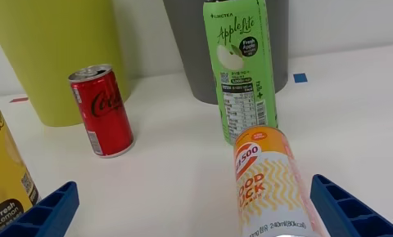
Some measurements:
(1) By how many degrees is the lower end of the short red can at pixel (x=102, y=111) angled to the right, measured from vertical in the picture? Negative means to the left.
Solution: 18
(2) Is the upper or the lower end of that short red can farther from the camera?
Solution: lower
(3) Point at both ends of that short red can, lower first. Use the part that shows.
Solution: (x=116, y=155) and (x=88, y=67)
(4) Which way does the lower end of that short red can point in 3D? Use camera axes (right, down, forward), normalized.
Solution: [0.17, 0.88, 0.45]
